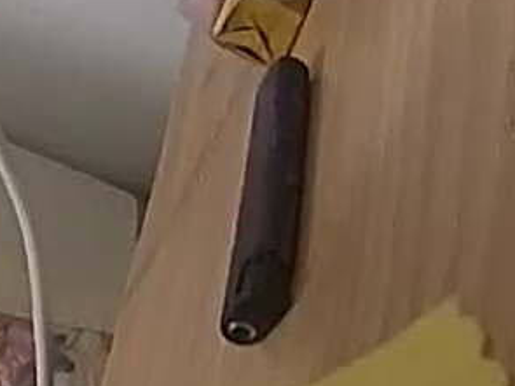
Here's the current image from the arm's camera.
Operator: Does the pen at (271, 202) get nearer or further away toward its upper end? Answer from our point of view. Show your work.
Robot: Ends: upper (287, 57); lower (251, 346)
Axis, lower to upper (right, down, forward): [0.10, -0.71, 0.70]
Result: Further away.
